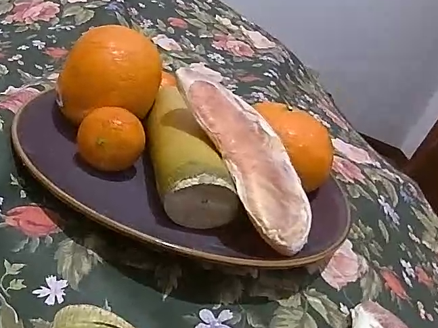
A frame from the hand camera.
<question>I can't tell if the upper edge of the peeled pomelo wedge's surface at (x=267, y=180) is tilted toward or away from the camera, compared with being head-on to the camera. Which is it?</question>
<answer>away</answer>
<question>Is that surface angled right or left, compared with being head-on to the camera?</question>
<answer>right</answer>
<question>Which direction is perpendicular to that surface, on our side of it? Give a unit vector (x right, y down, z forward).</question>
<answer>(0.57, -0.60, -0.56)</answer>
